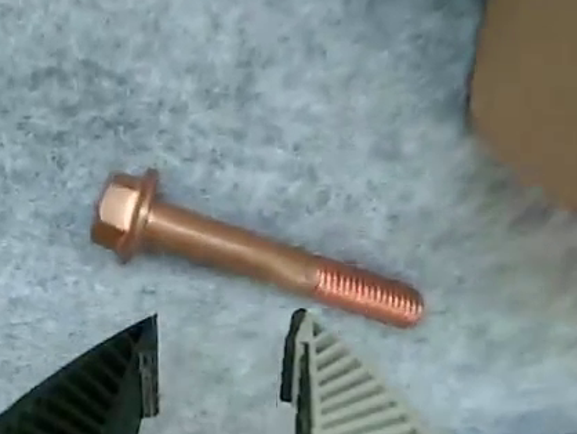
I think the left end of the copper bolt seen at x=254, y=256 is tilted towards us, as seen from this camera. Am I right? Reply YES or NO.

YES

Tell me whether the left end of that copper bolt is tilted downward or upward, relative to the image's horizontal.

upward

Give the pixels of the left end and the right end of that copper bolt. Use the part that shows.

x=96, y=204 and x=423, y=313

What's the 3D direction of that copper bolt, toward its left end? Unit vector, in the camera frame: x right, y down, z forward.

(-0.91, -0.32, -0.27)

